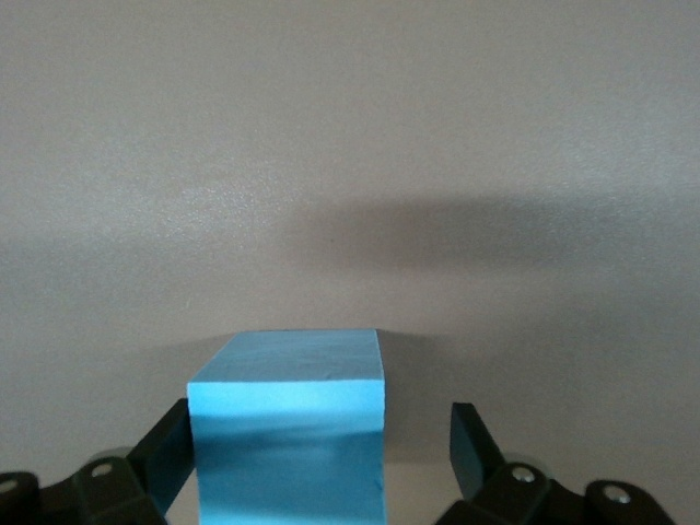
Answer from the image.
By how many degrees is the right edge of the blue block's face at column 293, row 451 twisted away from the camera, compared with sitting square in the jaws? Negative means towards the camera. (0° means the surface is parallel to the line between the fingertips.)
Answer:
-1
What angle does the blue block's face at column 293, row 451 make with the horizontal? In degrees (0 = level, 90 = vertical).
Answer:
1 degree.
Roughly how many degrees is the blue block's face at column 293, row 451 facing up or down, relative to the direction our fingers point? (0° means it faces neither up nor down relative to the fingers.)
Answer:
2 degrees down.
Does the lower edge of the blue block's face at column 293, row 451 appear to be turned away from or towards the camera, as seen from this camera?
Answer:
Away from the camera.
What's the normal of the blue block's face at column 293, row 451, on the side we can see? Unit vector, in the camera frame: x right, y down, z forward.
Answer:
[-0.02, 0.11, -0.99]
